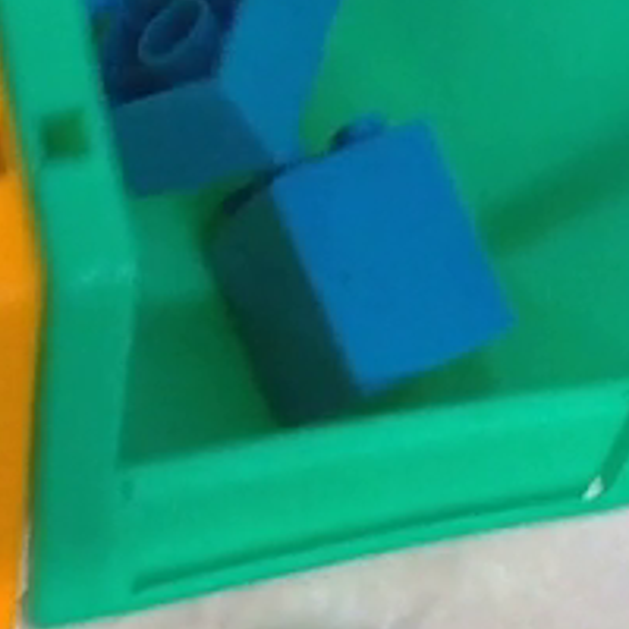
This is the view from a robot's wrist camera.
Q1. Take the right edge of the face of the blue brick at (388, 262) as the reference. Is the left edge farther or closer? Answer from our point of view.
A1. closer

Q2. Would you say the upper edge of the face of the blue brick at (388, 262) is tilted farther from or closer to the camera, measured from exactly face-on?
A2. farther from the camera

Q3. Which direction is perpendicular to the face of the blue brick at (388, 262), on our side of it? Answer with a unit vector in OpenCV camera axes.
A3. [0.39, -0.24, -0.89]

